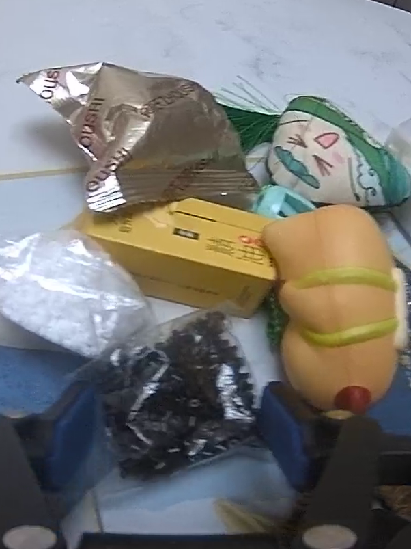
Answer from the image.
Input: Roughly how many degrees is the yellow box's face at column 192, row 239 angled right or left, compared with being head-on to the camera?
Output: 17 degrees right.
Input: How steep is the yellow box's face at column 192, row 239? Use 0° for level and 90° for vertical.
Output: 4 degrees.
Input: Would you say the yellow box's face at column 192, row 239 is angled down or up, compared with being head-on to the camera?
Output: Up.
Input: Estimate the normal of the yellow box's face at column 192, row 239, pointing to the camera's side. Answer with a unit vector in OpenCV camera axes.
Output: (0.26, -0.53, -0.81)
